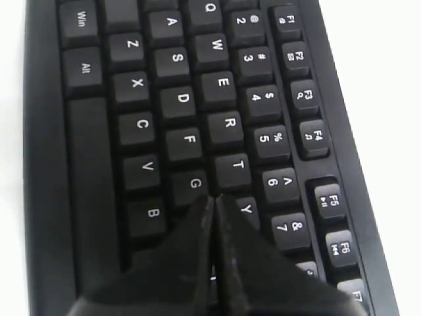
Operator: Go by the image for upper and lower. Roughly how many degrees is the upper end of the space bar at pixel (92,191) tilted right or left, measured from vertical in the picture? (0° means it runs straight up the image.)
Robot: left by 5 deg
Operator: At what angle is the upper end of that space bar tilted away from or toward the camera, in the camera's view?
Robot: away from the camera by 7 deg
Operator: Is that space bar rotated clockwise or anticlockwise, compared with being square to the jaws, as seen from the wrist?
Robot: anticlockwise
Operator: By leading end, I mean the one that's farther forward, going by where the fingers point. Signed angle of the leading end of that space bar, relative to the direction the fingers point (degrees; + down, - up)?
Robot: -58
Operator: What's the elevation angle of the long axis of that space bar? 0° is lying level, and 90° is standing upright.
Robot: 0 deg
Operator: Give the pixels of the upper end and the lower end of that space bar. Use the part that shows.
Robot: (83,98) and (100,289)
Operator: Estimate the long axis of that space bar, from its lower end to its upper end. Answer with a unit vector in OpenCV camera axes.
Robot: x=-0.16, y=-0.97, z=0.16
